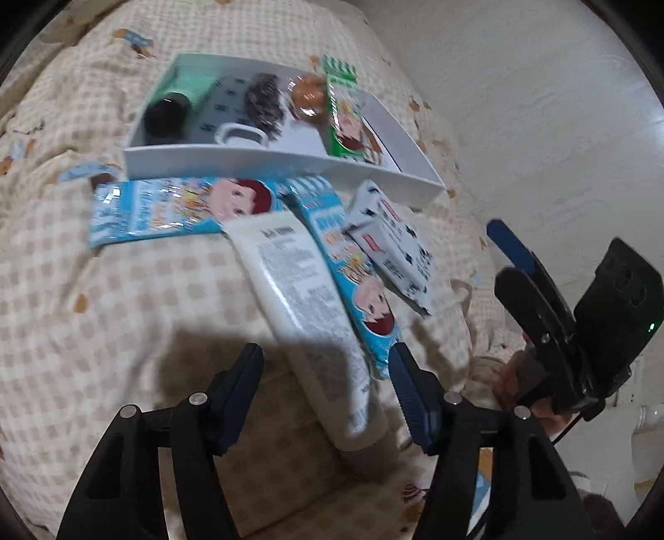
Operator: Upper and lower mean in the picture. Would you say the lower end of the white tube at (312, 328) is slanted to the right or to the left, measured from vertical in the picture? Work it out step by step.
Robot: Ends: lower (370, 447); upper (258, 207)
Result: right
